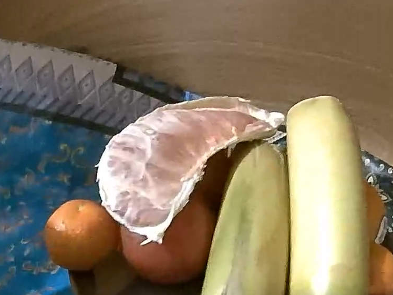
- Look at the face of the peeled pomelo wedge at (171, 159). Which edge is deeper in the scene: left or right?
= right
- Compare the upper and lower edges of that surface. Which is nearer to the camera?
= lower
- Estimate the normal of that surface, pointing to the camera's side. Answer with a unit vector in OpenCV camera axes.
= (0.22, -0.62, -0.75)
